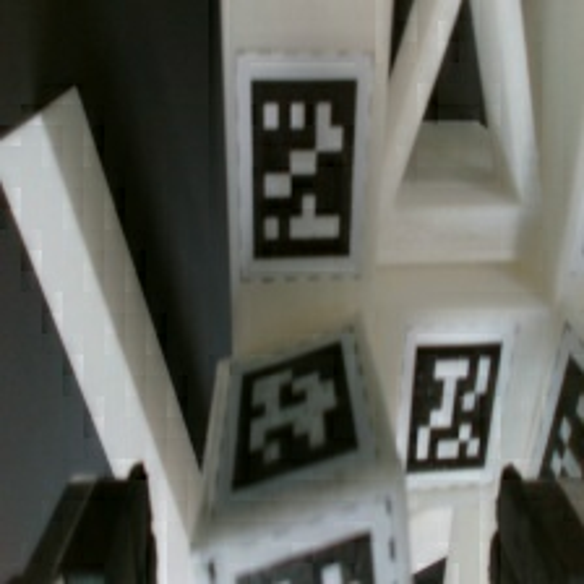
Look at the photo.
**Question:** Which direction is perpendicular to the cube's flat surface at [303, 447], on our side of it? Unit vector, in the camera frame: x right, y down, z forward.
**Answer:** [-0.19, -0.90, -0.39]

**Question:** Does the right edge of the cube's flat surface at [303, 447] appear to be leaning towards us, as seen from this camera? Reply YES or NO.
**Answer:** YES

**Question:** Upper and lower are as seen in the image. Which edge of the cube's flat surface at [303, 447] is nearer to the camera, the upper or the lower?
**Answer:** Lower.

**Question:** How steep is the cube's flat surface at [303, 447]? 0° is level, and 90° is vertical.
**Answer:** 87°.

